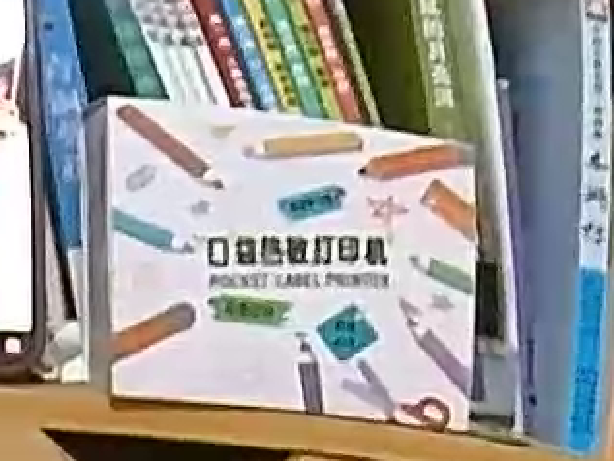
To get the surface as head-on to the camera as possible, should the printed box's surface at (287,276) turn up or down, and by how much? turn it down by 2°
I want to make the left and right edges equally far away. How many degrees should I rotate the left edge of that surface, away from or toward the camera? turn it away from the camera by 16°
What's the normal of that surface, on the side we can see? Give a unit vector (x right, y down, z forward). x=0.29, y=-0.06, z=-0.95
